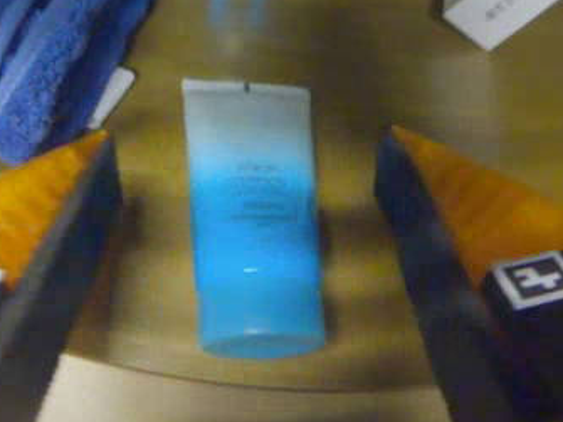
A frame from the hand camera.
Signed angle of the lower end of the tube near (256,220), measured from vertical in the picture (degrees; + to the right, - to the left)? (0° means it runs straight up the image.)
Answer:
1
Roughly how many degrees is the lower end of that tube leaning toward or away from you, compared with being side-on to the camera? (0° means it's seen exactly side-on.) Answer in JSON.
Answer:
{"direction": "toward", "degrees": 35}
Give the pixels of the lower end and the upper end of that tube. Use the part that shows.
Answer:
(258,358) and (253,77)
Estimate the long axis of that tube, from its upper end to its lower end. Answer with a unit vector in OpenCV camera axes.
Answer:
x=0.05, y=0.84, z=-0.54
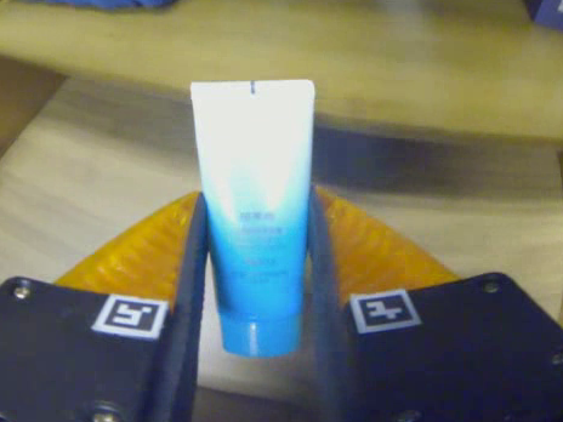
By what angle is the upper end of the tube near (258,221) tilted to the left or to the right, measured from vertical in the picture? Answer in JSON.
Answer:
{"direction": "left", "degrees": 3}
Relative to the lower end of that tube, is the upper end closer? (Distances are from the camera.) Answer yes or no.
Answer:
yes
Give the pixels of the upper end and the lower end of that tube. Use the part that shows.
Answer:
(252,81) and (265,356)
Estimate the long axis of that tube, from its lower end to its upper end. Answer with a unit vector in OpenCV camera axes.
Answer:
x=-0.03, y=-0.91, z=-0.40
